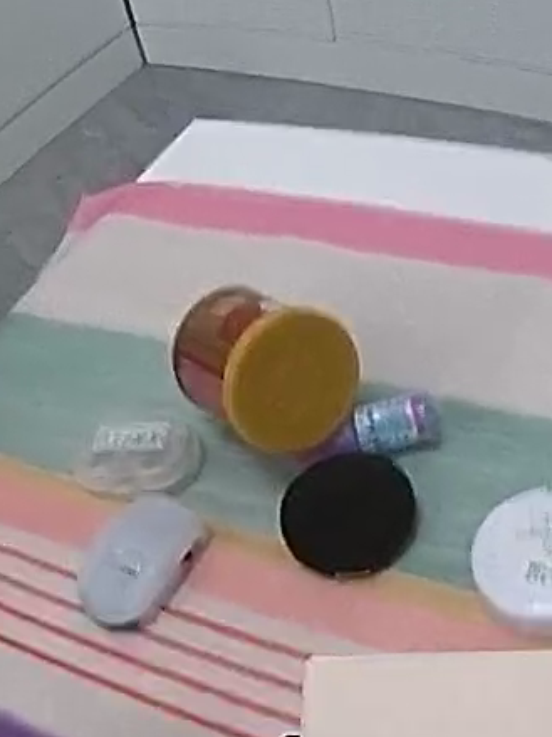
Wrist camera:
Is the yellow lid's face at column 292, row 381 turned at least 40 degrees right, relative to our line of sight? No.
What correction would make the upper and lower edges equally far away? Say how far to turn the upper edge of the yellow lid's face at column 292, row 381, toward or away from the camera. Turn it 17 degrees away from the camera.
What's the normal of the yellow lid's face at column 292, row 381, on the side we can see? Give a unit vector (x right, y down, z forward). x=0.45, y=0.25, z=-0.86
